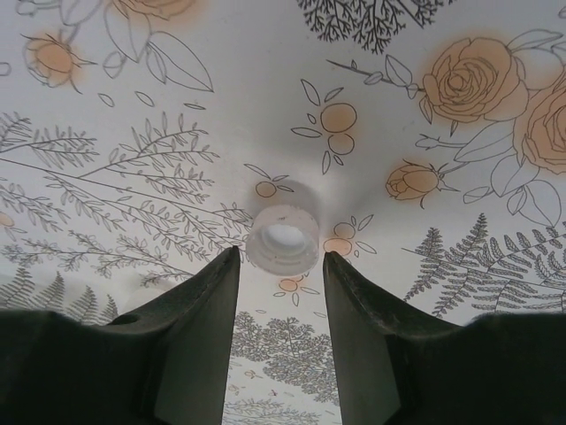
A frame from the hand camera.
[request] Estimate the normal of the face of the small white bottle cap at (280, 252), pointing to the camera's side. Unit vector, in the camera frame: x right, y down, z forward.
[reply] [0.01, 0.01, -1.00]
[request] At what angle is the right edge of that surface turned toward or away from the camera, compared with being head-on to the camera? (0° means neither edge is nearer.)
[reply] 0 degrees
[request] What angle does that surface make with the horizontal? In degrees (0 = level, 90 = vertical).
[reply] 37 degrees
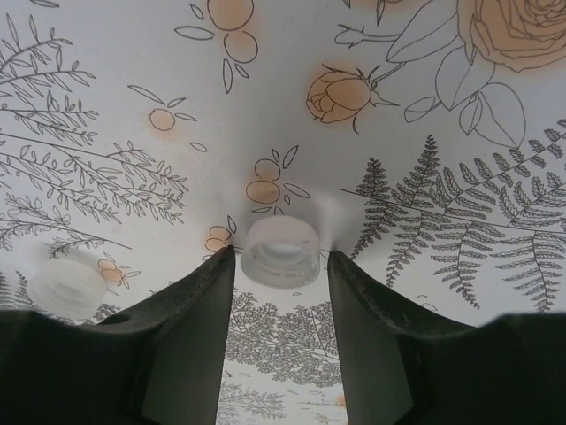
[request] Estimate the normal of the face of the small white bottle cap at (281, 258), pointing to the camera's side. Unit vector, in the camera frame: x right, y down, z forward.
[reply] [-0.10, 0.40, -0.91]
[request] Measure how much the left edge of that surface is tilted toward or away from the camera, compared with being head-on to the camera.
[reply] 7 degrees away from the camera
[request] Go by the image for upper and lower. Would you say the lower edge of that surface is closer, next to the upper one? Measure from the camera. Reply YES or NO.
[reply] NO
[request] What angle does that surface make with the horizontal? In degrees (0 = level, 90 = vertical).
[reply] 16 degrees
